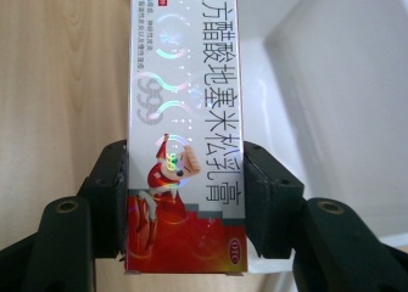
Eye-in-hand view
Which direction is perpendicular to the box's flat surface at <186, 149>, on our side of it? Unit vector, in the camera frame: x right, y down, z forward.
[0.14, -0.18, -0.97]
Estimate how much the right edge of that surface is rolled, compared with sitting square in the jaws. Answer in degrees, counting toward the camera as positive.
2
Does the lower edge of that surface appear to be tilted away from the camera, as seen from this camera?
Nope.
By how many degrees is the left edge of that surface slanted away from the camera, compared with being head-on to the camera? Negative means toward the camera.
-4
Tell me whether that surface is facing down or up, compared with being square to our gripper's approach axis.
Up.
